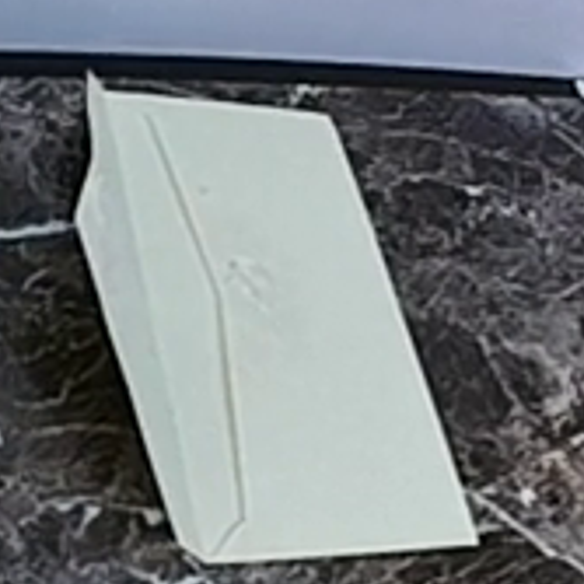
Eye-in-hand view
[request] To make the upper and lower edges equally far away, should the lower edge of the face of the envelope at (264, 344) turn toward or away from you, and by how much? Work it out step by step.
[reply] Normal (right, down, forward): (0.39, -0.59, -0.71)
Result: Turn it away from me by 37 deg.
